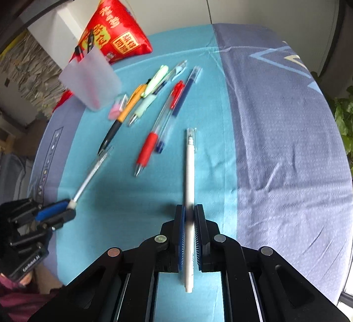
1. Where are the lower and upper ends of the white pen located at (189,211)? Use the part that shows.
(188,292) and (190,128)
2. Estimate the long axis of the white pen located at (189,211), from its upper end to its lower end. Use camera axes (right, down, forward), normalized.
x=-0.04, y=0.91, z=-0.41
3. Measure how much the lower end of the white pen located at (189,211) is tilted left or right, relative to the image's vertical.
1 degree left
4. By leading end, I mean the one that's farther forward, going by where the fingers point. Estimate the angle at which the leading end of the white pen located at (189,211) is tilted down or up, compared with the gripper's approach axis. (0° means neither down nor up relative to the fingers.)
54 degrees up
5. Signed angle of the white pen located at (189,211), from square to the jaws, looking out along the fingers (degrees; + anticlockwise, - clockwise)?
-1
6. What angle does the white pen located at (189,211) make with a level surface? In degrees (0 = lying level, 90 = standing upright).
2 degrees
